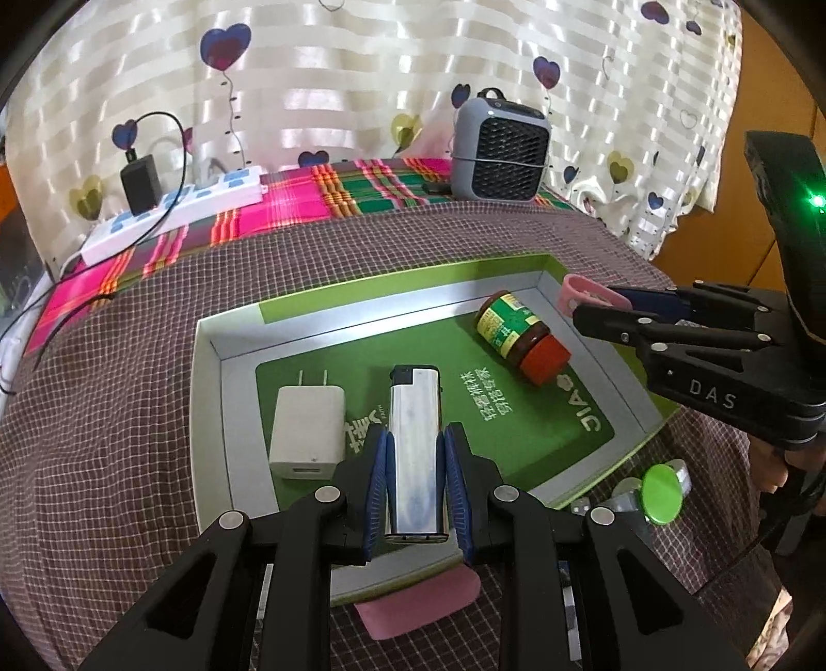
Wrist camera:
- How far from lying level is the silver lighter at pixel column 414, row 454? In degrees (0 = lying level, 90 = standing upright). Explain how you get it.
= Ends: upper column 414, row 365; lower column 415, row 543
Axis, lower to upper (right, down, forward): x=-0.01, y=-0.76, z=0.65
Up: x=0.10, y=-0.67, z=-0.73
Result: 2 deg
